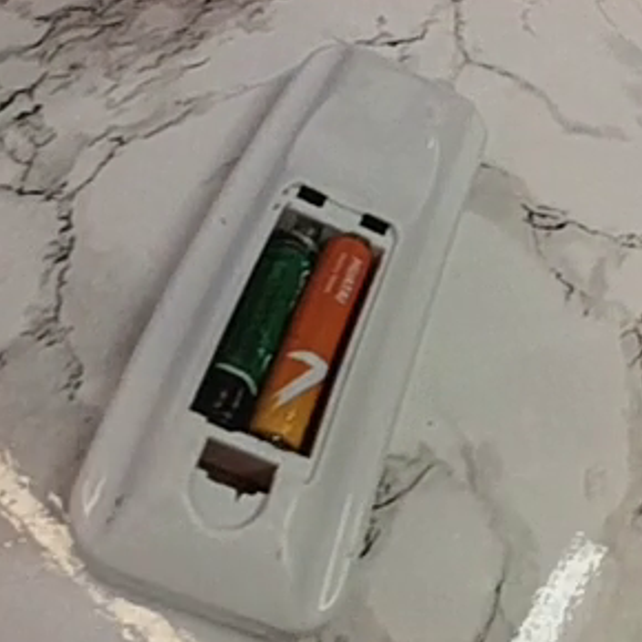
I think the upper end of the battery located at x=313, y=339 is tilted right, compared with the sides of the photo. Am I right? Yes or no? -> Yes
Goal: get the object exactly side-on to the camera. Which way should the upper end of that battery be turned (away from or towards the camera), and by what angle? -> Turn it 28 deg towards the camera
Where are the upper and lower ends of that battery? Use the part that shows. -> x=357, y=238 and x=273, y=442
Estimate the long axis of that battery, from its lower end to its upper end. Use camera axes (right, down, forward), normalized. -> x=0.34, y=-0.81, z=0.49
